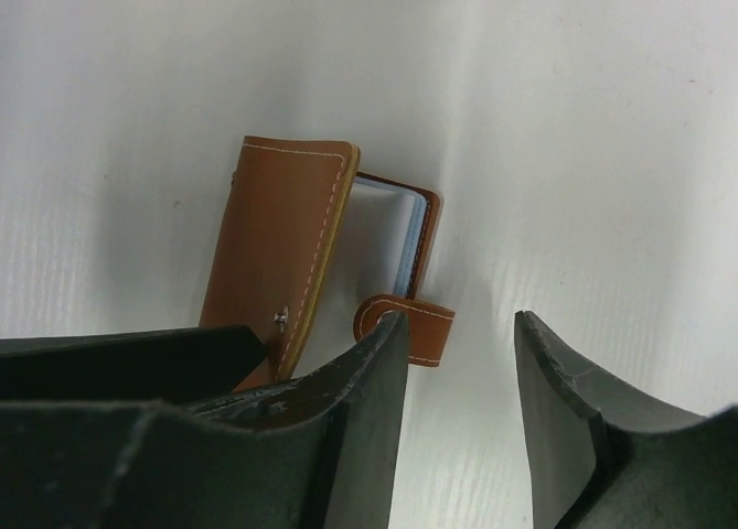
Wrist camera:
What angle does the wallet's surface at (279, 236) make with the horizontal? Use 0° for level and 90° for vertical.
54°
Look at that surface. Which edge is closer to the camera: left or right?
right
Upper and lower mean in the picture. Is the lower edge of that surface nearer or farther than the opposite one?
nearer
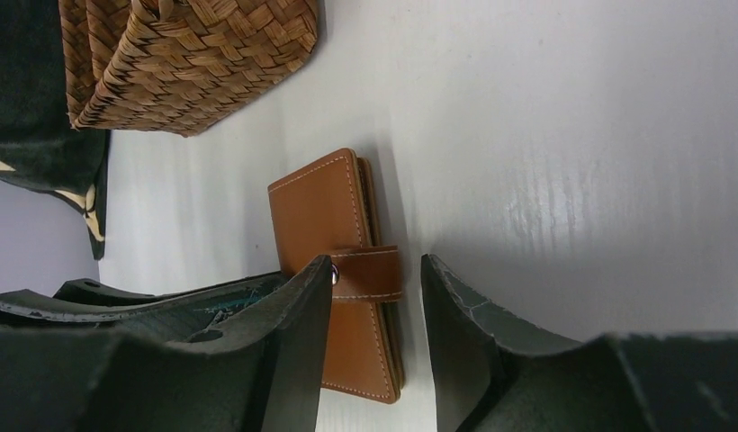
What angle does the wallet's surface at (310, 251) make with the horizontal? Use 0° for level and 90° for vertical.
1°
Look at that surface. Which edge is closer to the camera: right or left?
right
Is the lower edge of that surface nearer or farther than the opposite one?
farther
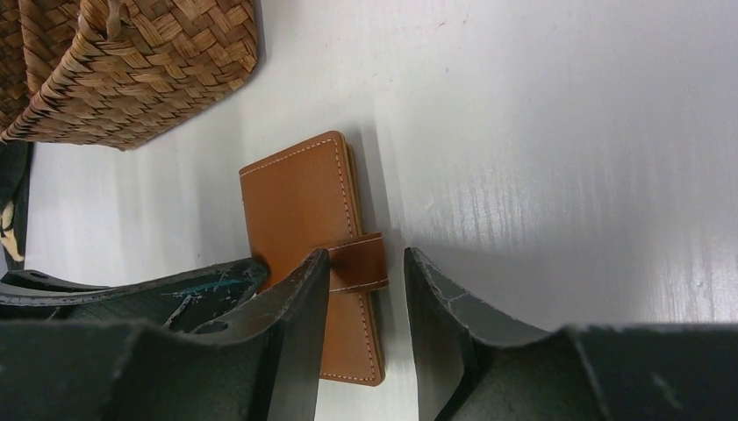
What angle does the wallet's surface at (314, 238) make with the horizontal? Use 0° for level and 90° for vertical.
1°
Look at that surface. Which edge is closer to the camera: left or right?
right
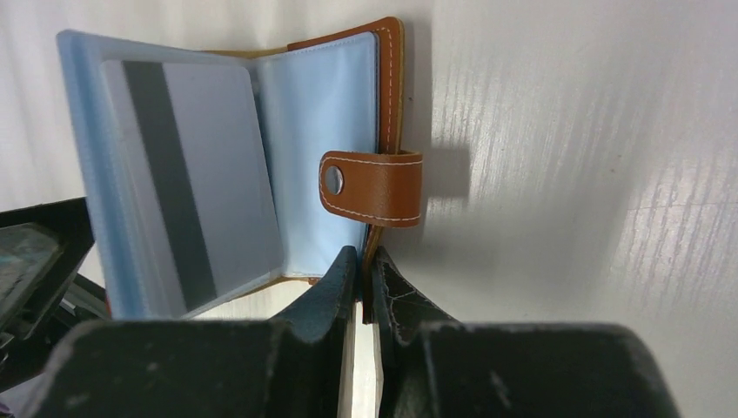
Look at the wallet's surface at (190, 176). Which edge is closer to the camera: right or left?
left
